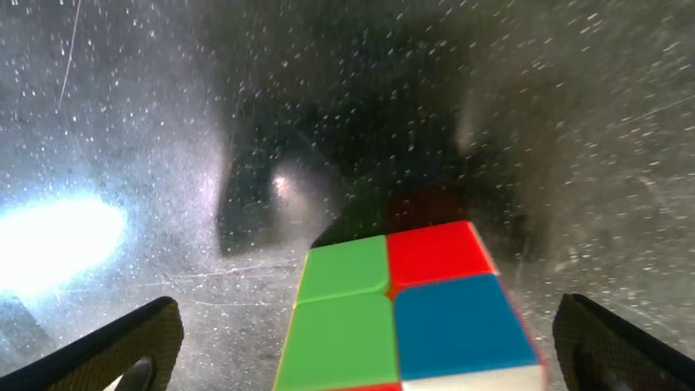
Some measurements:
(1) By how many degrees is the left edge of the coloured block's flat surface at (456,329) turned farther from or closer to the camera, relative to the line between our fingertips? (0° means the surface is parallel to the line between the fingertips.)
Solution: 16° farther
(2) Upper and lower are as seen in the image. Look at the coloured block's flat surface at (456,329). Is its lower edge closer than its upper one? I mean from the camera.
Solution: yes
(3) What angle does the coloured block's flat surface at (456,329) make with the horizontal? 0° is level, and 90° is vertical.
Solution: 89°
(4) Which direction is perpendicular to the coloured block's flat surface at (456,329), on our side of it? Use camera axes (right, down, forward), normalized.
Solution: x=-0.25, y=-0.88, z=-0.41
